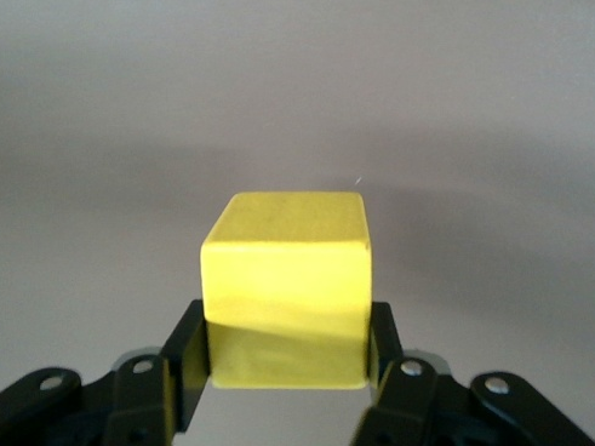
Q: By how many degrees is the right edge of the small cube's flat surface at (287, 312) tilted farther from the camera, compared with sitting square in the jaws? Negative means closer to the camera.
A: -1
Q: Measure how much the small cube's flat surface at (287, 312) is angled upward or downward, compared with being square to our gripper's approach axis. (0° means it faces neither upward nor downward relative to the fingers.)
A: down by 4 degrees
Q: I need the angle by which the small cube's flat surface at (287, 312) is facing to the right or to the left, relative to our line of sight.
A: left by 5 degrees
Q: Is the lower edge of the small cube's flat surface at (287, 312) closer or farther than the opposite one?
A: farther
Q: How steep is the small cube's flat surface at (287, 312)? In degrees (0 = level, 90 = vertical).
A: 4 degrees
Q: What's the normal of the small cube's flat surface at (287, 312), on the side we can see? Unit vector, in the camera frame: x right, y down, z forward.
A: (-0.07, 0.32, -0.94)
